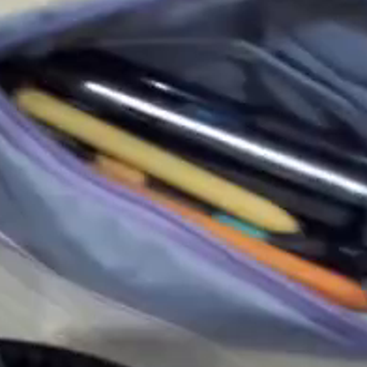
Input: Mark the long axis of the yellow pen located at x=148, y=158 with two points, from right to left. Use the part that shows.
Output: x=298, y=232 and x=16, y=93
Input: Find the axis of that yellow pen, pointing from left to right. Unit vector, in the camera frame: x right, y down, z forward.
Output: x=0.85, y=0.50, z=0.17
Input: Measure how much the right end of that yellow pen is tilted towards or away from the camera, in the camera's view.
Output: 7° away from the camera
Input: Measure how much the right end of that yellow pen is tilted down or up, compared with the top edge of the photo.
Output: 26° down
